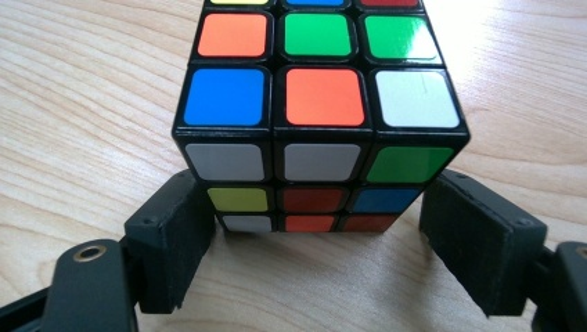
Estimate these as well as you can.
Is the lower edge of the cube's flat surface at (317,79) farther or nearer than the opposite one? nearer
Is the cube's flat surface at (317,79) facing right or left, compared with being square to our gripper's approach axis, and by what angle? 0 degrees
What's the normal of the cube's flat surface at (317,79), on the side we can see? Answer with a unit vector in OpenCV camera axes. (0.02, -0.45, -0.89)
